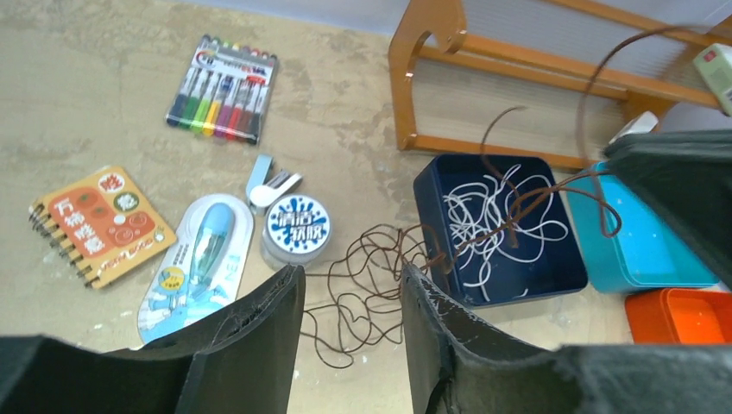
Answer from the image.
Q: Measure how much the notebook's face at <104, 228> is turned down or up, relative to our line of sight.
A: 22° up
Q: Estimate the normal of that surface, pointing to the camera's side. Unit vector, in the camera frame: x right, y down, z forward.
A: [0.32, -0.41, -0.85]
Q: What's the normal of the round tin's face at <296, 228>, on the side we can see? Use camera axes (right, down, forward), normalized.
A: [0.29, -0.38, -0.88]
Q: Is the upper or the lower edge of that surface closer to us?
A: Lower
